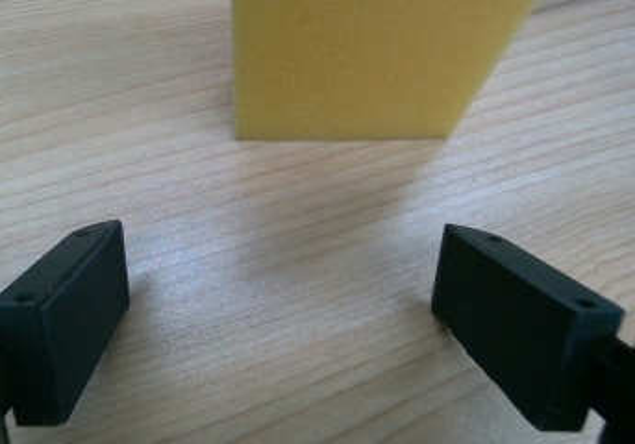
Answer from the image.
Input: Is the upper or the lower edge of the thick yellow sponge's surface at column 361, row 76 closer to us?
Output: upper
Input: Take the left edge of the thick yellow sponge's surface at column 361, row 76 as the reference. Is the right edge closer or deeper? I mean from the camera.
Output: deeper
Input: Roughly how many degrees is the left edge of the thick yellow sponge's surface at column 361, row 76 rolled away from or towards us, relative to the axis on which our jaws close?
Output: 1° towards
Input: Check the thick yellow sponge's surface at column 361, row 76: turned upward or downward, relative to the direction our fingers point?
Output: down
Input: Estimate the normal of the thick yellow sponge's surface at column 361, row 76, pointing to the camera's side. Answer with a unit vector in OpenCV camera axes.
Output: [0.11, 0.86, -0.49]
